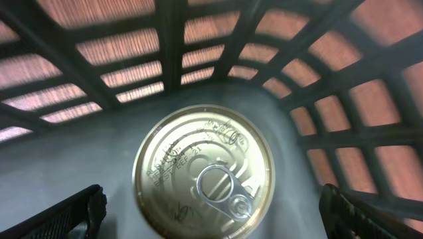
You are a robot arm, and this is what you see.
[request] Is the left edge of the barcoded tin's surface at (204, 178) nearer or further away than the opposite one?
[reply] Nearer.
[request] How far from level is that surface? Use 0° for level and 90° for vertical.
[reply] 4 degrees.
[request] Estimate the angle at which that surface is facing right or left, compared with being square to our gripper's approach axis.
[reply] Right by 13 degrees.
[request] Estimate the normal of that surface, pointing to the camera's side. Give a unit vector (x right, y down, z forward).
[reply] [0.18, -0.16, -0.97]
